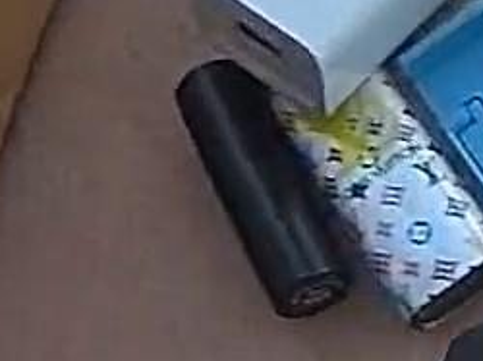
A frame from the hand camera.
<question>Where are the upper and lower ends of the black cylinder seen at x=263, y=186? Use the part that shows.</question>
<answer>x=205, y=63 and x=326, y=307</answer>
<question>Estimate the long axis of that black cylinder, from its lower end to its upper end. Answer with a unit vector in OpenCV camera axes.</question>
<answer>(-0.39, -0.80, 0.45)</answer>
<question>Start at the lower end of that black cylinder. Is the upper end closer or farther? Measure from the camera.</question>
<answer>farther</answer>
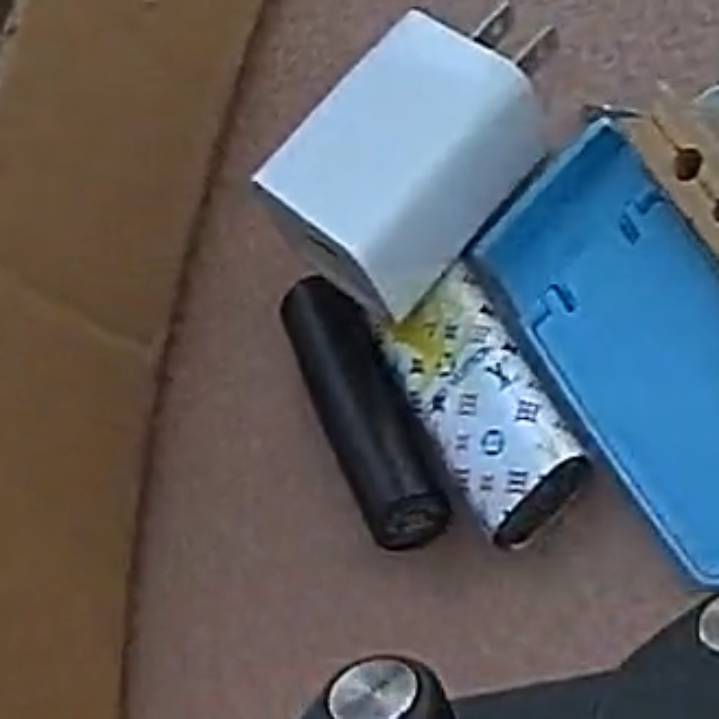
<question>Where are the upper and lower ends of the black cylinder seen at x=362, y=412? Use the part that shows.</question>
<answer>x=306, y=276 and x=425, y=544</answer>
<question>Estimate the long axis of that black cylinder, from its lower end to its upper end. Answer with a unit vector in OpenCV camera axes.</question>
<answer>(-0.33, -0.74, 0.58)</answer>
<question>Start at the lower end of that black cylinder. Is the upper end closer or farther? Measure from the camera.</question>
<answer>farther</answer>
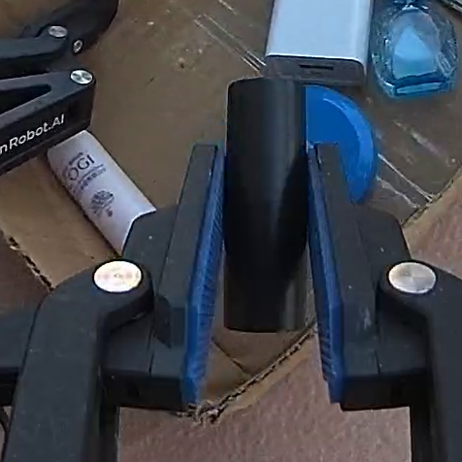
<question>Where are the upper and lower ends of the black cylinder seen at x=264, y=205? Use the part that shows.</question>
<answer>x=269, y=78 and x=260, y=331</answer>
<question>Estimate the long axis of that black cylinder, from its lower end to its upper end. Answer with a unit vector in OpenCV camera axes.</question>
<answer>(0.04, -1.00, -0.07)</answer>
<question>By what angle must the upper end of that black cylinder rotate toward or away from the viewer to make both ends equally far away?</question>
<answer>turn it 1° away from the viewer</answer>
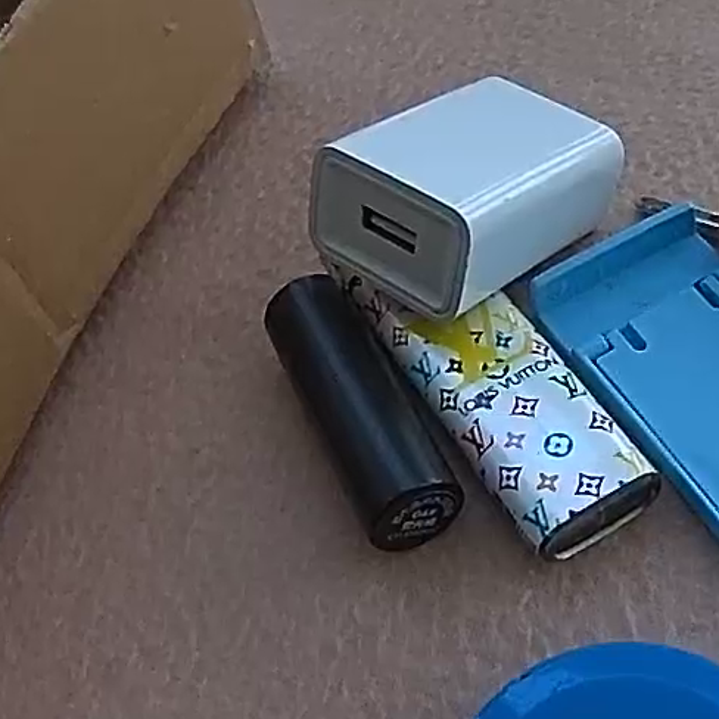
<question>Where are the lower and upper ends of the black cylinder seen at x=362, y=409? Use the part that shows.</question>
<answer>x=436, y=537 and x=290, y=281</answer>
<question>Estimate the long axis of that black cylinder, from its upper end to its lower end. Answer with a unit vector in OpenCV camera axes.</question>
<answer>(0.40, 0.67, -0.62)</answer>
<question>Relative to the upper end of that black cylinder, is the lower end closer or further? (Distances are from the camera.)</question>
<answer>closer</answer>
